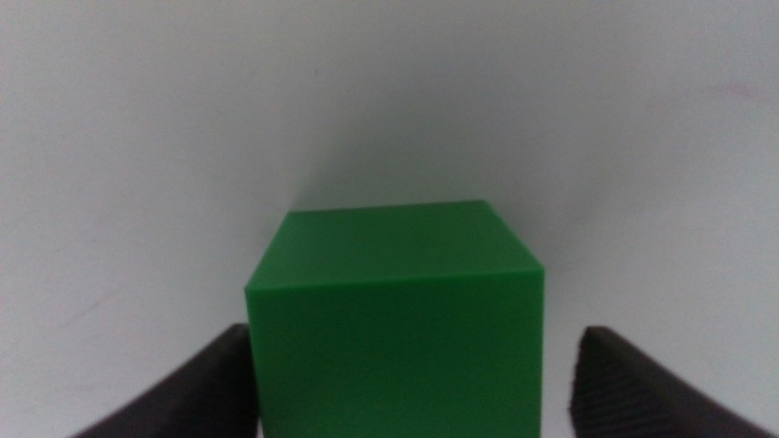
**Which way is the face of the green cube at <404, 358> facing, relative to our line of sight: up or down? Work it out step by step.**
Normal (right, down, forward): [0.05, 0.25, -0.97]
Result: Down

